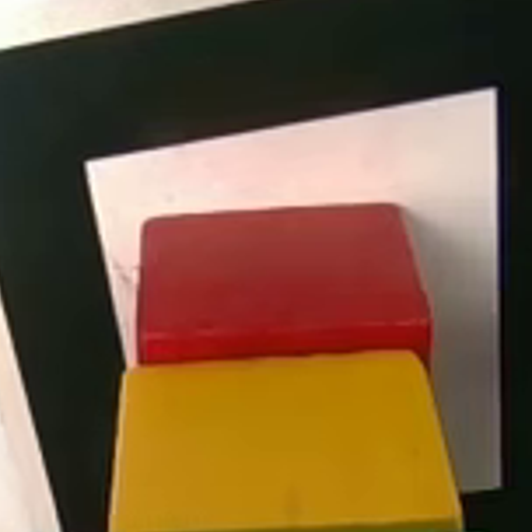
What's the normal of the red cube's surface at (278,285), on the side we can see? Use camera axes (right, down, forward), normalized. x=-0.01, y=-0.90, z=-0.43
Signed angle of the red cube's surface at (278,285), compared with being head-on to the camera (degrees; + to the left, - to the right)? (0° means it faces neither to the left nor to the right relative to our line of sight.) 1
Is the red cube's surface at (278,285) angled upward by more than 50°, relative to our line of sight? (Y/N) Y
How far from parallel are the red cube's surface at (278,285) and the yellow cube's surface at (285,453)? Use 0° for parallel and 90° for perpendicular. 5°
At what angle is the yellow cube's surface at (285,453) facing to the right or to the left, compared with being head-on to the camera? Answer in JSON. {"direction": "left", "degrees": 1}
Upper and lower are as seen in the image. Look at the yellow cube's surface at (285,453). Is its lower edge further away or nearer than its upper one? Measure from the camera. Nearer
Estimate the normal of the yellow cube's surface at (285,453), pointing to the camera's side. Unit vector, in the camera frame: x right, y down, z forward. x=-0.02, y=-0.93, z=-0.36
